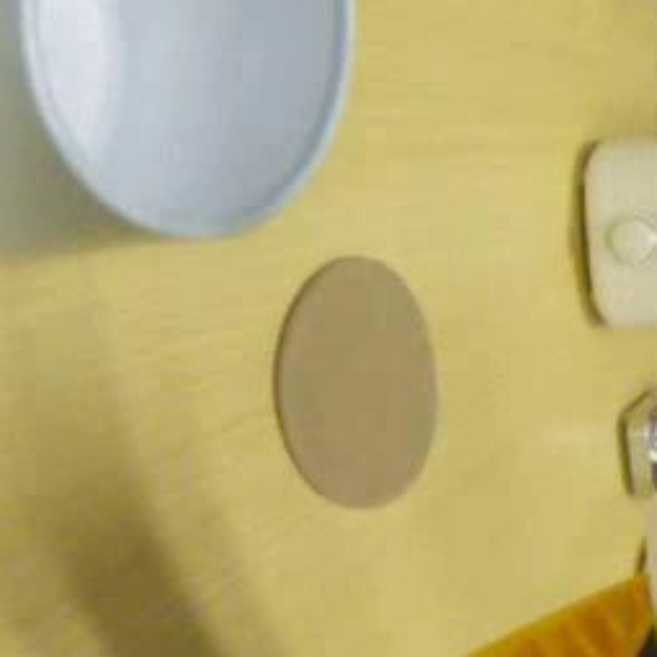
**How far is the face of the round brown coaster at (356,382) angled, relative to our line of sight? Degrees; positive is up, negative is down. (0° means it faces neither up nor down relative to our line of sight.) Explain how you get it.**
Normal (right, down, forward): (0.77, 0.02, -0.63)
Result: -4

